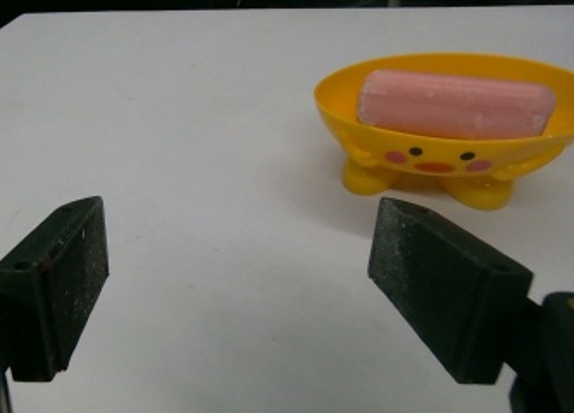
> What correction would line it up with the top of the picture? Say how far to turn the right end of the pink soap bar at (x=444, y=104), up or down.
turn it up by 6 deg
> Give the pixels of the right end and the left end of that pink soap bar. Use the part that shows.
(x=550, y=116) and (x=359, y=94)
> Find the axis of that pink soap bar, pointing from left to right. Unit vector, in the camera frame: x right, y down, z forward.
(0.97, 0.21, -0.12)
